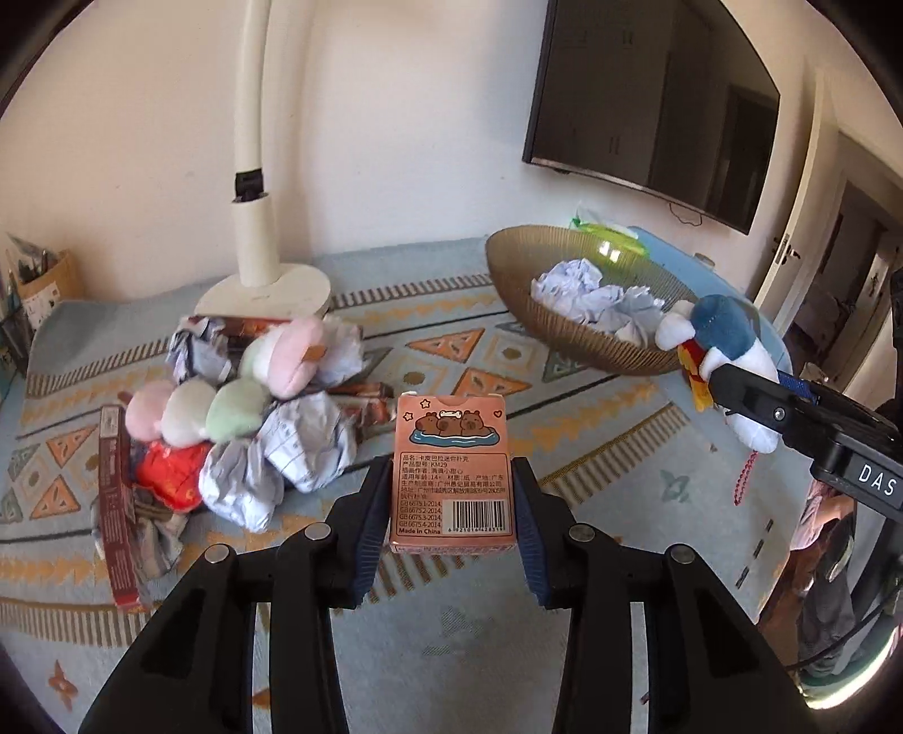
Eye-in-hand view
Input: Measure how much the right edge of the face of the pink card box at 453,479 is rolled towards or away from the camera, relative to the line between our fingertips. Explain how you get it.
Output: Normal (right, down, forward): (0.07, -0.59, -0.81)
Line between the fingertips: (1.00, 0.01, 0.02)
Result: away by 3 deg
